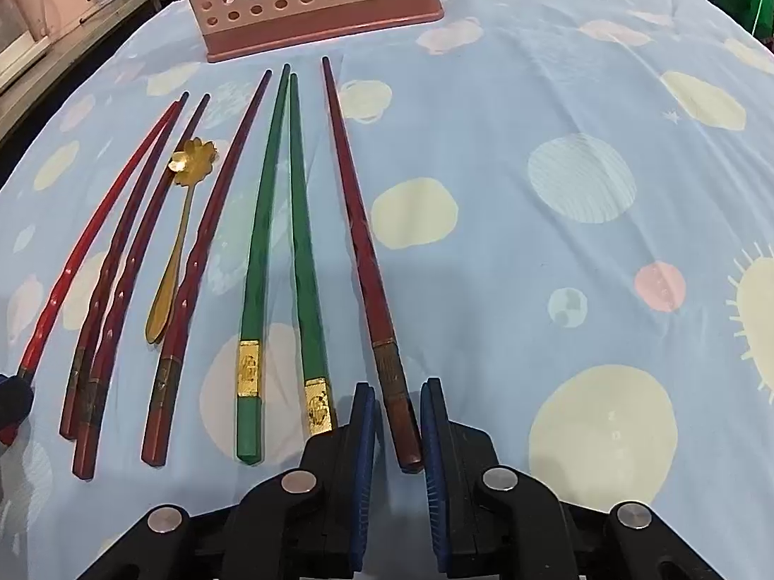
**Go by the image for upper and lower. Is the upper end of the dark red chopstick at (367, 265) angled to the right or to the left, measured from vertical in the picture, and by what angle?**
Left by 12°.

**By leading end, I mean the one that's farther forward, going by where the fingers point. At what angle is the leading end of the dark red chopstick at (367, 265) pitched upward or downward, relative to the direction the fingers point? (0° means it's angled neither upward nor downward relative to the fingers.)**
Up by 40°.

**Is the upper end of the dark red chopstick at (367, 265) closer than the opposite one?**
No.

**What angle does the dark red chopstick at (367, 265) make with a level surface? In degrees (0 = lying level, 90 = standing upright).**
0°.

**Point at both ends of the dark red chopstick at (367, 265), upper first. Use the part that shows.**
(324, 57) and (414, 473)

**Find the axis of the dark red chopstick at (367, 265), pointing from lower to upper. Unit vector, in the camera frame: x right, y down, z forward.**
x=-0.20, y=-0.80, z=0.56

